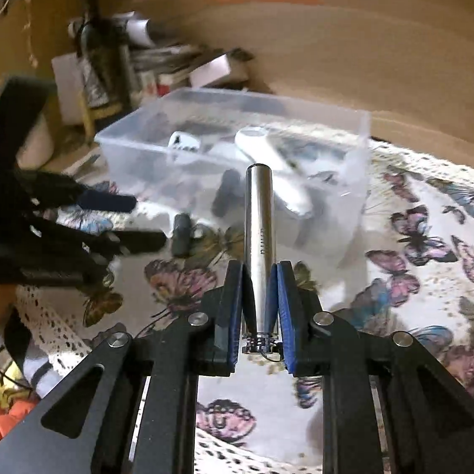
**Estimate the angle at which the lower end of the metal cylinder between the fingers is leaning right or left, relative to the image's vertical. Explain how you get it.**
Ends: lower (x=264, y=352); upper (x=258, y=163)
Result: 2° right

